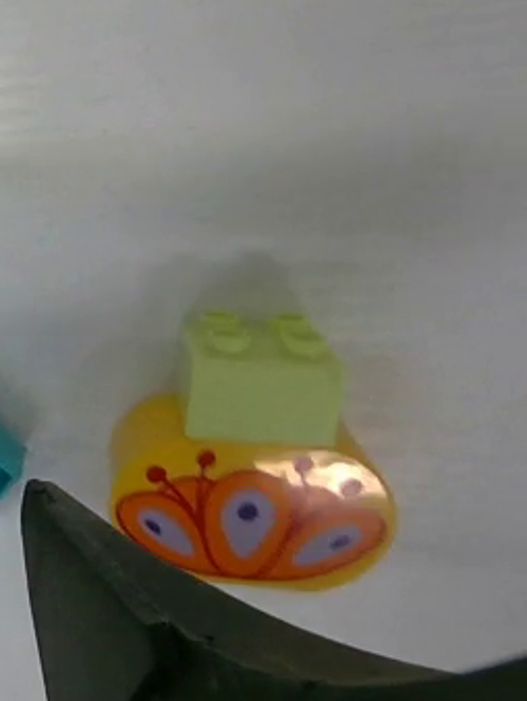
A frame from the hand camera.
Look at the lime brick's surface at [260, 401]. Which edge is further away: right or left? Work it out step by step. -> Normal (right, down, forward): x=0.16, y=0.23, z=-0.96
Result: Right
